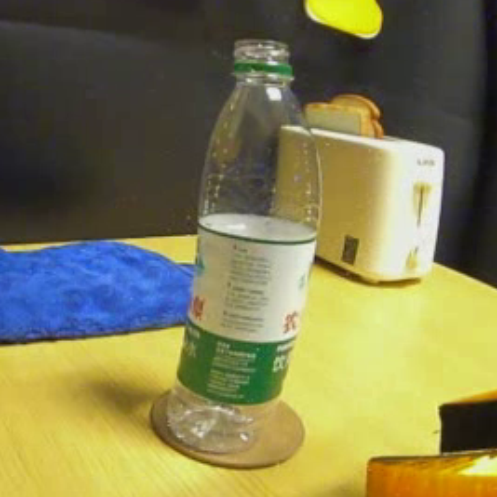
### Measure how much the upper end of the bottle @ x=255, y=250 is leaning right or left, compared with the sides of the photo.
Right by 7°

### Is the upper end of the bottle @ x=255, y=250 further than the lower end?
No

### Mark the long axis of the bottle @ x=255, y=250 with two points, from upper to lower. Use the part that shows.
x=258, y=40 and x=207, y=456

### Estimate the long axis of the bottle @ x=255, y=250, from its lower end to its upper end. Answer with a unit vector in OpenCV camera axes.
x=0.12, y=-0.98, z=-0.14

